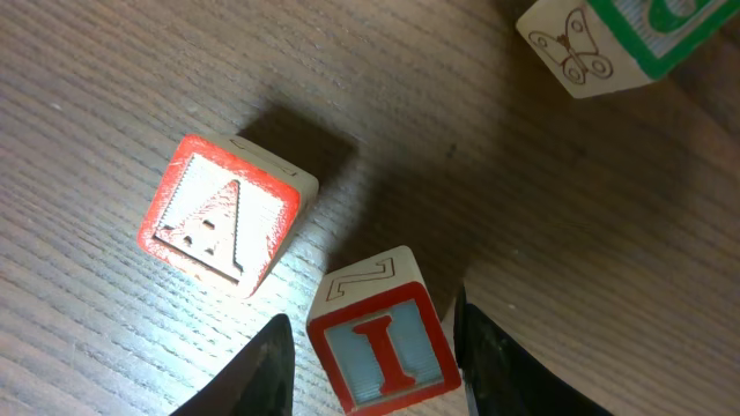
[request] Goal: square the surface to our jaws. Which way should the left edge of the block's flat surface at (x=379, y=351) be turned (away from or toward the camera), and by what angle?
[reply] Turn it 1° toward the camera
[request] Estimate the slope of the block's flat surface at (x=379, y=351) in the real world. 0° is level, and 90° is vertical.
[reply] 7°
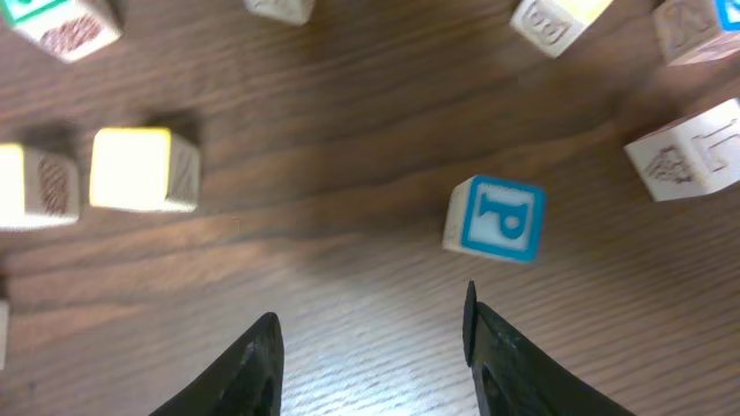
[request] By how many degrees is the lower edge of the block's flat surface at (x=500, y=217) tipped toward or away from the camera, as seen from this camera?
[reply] 4° toward
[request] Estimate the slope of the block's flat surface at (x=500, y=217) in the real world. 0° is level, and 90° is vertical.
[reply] 0°
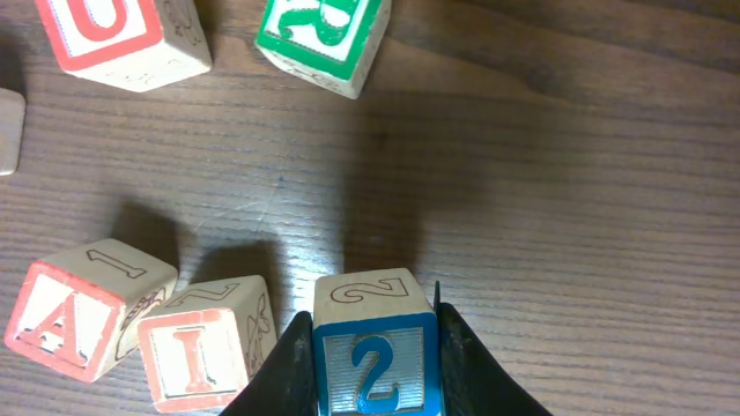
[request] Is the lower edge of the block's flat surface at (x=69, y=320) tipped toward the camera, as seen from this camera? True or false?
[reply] False
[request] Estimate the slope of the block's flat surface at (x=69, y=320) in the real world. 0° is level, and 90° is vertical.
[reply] 1°
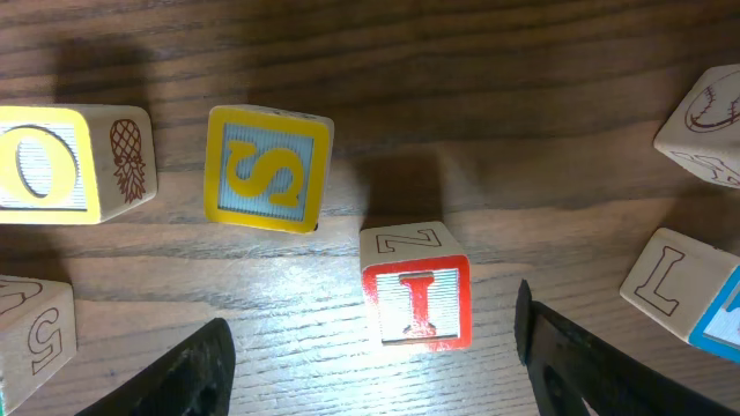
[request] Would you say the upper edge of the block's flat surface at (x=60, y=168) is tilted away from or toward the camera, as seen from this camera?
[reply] Toward
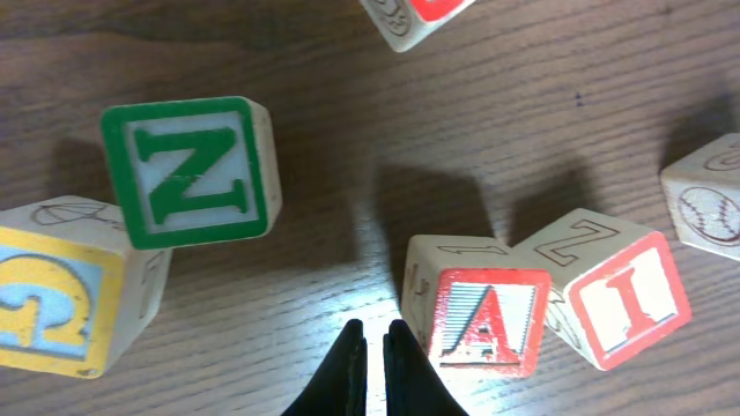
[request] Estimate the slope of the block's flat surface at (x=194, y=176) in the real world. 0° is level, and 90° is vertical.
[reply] 1°
